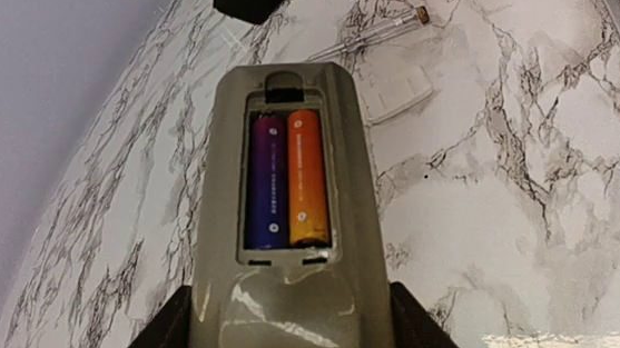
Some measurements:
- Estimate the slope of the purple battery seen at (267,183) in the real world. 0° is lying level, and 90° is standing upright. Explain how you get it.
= Ends: lower (265,250); upper (269,115)
Axis, upper to lower (right, down, forward): [0.04, 0.84, -0.54]
Up: [-0.50, -0.47, -0.72]
Result: 2°
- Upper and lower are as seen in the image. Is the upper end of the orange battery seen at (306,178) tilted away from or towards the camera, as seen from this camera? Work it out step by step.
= Ends: upper (301,111); lower (311,246)
Axis, lower to upper (right, down, forward): [-0.07, -0.83, 0.55]
Result: away
